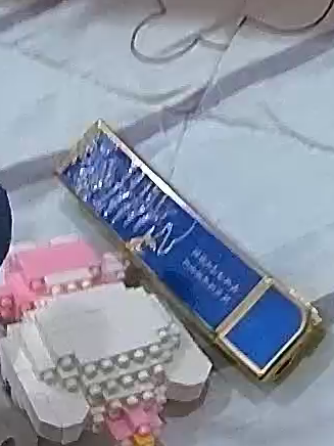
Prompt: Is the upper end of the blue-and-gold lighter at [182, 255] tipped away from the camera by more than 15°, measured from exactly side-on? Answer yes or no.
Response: Yes

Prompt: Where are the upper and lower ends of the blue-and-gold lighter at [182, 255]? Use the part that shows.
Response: [76, 140] and [295, 362]

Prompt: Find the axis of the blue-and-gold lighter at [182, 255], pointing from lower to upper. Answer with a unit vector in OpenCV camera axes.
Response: [-0.63, -0.66, 0.42]

